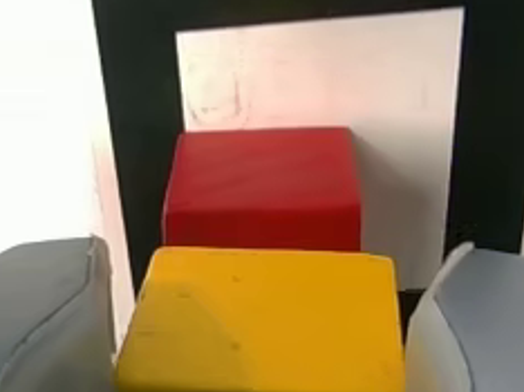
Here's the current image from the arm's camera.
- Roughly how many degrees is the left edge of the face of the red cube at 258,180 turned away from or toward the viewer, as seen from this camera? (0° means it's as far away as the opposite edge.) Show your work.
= Normal (right, down, forward): (-0.03, -0.87, -0.49)
Result: away from the viewer by 4°
